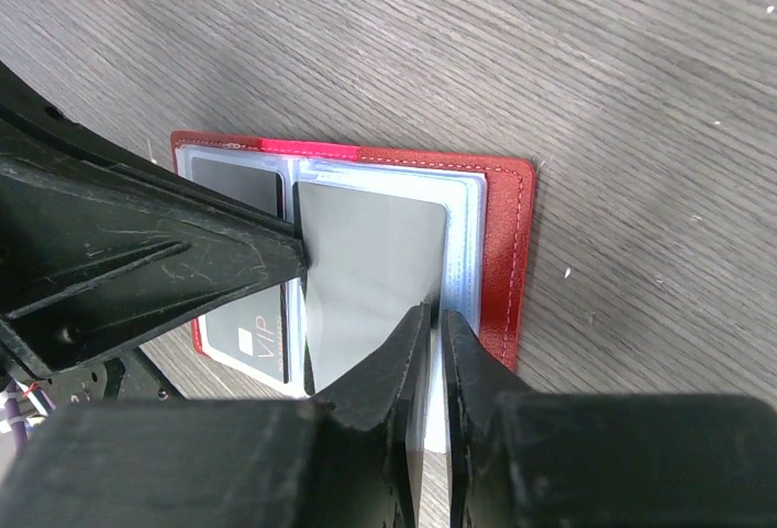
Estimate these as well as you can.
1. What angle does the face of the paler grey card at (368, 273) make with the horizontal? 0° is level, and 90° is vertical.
3 deg
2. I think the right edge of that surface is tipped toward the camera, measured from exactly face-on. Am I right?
yes
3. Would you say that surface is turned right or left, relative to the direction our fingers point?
left
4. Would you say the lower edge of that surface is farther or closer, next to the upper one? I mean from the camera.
farther
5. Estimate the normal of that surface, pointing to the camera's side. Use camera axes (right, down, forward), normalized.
[-0.54, 0.21, -0.82]
